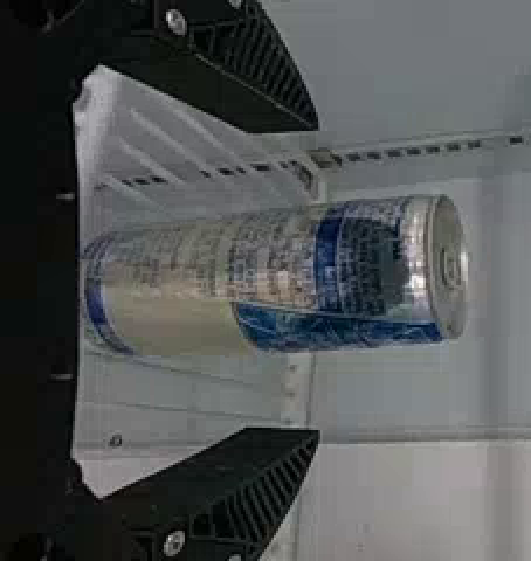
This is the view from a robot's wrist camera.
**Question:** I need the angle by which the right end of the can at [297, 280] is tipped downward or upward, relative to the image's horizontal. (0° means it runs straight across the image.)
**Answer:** 5 deg up

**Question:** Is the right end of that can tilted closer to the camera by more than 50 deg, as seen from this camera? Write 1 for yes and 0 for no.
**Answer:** 0

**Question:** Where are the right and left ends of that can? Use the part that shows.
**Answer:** [465, 266] and [81, 299]

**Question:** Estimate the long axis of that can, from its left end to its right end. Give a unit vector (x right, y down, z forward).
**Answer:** (0.84, -0.08, -0.53)

